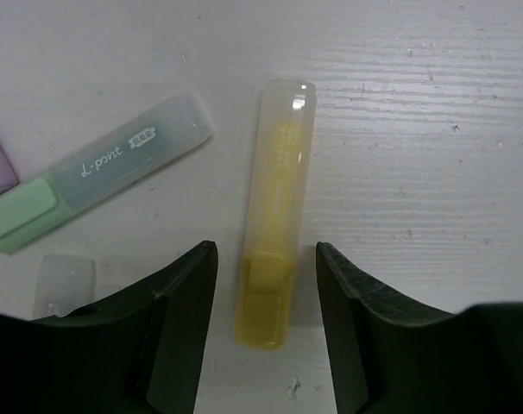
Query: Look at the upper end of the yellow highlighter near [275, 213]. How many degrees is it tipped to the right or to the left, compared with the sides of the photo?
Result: Right by 8 degrees
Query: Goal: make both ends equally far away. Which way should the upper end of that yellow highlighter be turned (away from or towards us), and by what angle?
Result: Turn it towards us by 1 degree
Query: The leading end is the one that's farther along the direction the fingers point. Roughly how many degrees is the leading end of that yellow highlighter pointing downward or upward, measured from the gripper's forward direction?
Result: Up by 38 degrees
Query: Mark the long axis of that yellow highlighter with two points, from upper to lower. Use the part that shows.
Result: [294, 79] and [257, 348]
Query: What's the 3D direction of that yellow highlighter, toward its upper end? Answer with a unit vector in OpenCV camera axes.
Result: (0.14, -0.99, 0.03)
